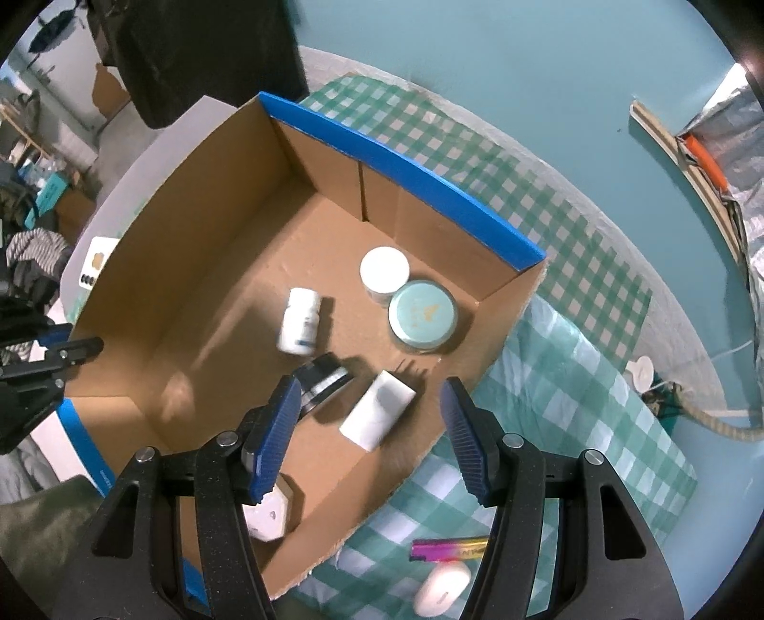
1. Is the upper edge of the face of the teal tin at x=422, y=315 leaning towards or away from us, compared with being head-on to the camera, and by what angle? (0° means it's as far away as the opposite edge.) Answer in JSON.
{"direction": "away", "degrees": 9}
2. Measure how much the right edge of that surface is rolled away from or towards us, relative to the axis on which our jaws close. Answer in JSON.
{"direction": "towards", "degrees": 6}
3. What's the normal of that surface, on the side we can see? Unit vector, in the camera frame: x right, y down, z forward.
(-0.06, -0.17, -0.98)
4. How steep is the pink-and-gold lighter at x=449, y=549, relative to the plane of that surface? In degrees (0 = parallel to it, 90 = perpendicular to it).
4°
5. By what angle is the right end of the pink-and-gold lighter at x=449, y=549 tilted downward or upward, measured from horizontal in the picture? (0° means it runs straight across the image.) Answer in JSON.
{"direction": "up", "degrees": 5}
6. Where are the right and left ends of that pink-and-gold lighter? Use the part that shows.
x=488, y=544 and x=409, y=550
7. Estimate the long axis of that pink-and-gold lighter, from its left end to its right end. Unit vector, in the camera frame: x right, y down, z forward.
(1.00, 0.06, 0.01)
